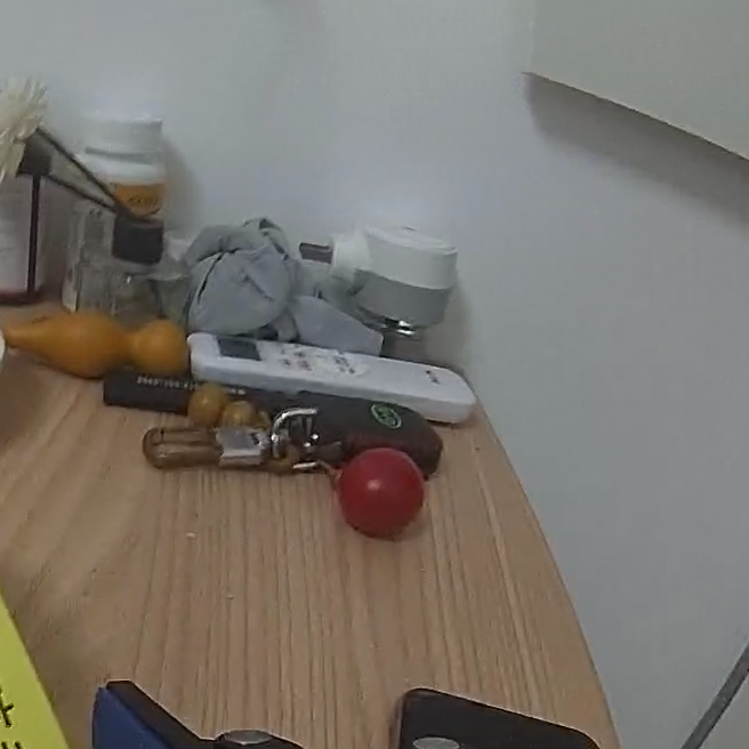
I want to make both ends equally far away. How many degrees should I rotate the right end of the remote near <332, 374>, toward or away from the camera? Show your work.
Ends: right <477, 396>; left <185, 355>
Axis, left to right (right, down, forward): (0.91, 0.11, 0.41)
Result: turn it 22° toward the camera
